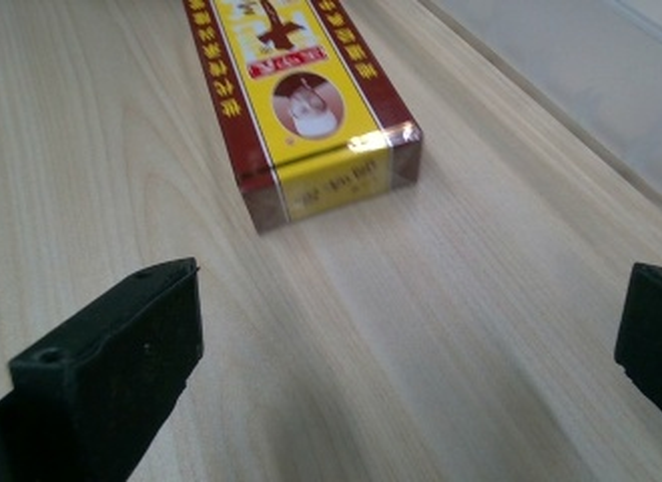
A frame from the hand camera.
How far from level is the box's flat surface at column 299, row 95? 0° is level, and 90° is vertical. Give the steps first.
Normal (right, down, forward): [-0.06, -0.44, -0.90]
Up: [-0.10, -0.50, -0.86]
Result: 5 degrees
